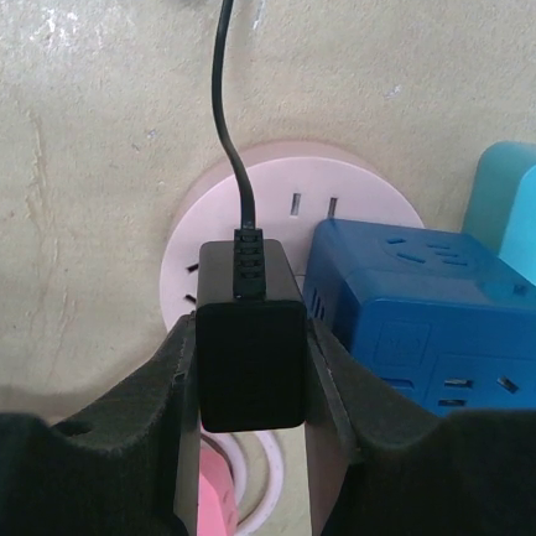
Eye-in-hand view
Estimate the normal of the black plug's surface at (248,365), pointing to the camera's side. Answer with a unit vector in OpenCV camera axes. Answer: (0.05, 0.22, -0.97)
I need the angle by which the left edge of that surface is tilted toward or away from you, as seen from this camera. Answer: 1 deg toward
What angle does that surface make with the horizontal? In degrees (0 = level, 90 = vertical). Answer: 11 deg
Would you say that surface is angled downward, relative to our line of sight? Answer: yes
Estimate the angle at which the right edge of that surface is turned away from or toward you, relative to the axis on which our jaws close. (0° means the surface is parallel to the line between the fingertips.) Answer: 2 deg away
